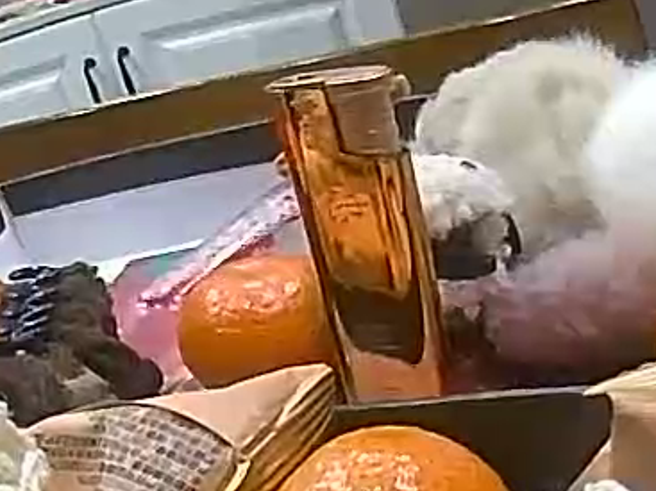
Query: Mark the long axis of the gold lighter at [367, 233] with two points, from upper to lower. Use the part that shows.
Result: [323, 69] and [405, 400]
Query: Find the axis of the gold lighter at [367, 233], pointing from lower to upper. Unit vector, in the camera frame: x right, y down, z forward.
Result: (-0.22, -0.93, -0.31)
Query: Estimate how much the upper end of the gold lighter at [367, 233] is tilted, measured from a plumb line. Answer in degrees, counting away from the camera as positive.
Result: 1
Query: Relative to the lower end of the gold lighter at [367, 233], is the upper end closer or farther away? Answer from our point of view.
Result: closer
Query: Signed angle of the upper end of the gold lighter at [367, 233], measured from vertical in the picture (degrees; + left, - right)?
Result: 14
